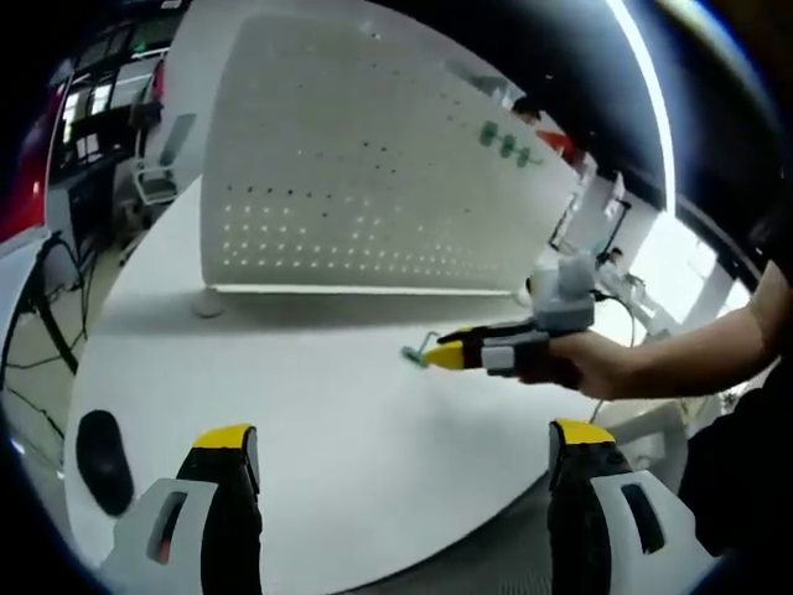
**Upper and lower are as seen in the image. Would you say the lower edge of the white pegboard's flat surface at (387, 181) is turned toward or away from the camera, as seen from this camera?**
away

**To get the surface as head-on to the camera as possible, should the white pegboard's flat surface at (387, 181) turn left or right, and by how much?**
turn it 23 degrees left

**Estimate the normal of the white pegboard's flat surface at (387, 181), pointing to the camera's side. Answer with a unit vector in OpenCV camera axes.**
[0.41, 0.62, -0.67]

